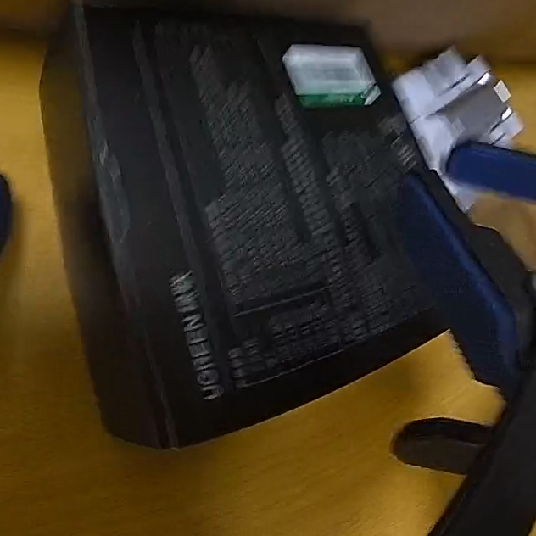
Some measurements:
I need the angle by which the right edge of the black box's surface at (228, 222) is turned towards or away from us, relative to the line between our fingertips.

24 deg away

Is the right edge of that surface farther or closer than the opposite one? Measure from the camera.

Farther

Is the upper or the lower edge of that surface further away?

Upper

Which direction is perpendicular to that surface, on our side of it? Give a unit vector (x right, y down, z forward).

[0.51, -0.21, -0.83]

